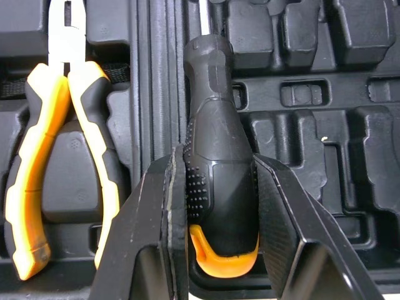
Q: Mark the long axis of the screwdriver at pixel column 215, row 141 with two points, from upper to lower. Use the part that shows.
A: column 200, row 0 and column 229, row 277
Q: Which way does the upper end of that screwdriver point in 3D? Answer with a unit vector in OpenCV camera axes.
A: x=-0.08, y=-0.95, z=0.31
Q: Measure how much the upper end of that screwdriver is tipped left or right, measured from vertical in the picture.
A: left by 6°
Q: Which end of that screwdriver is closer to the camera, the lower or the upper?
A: the lower end
